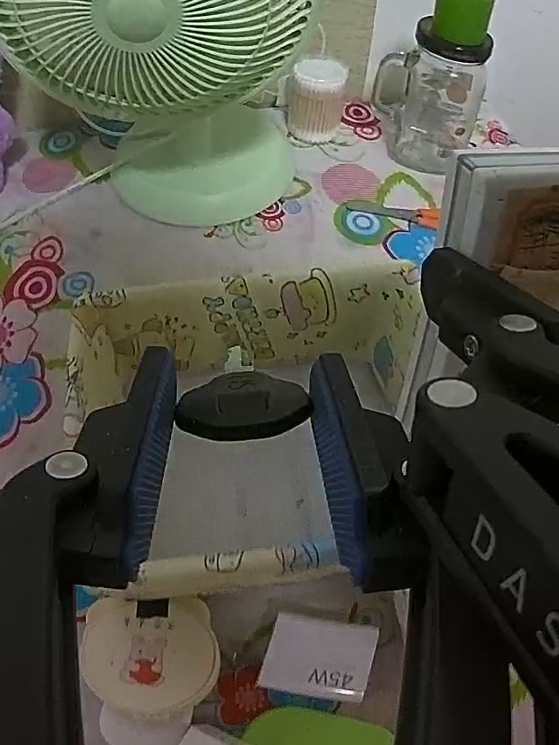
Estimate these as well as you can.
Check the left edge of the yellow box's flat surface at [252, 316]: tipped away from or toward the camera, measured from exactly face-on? toward
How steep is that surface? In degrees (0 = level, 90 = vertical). 83 degrees
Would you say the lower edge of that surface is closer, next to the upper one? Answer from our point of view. no
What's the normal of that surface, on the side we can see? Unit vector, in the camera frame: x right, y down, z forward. x=0.19, y=0.79, z=-0.58
